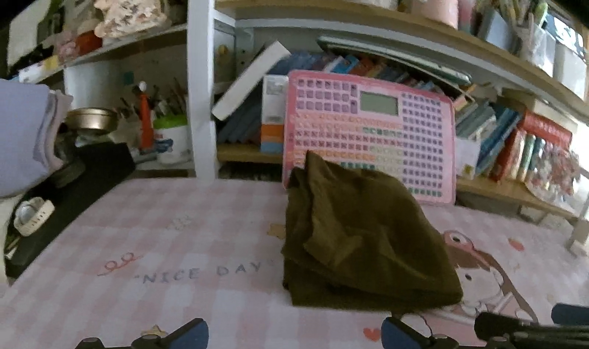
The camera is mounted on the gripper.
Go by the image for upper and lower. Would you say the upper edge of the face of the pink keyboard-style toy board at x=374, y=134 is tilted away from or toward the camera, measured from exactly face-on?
Away.

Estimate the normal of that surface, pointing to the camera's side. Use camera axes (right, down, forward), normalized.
[0.04, -0.10, -0.99]

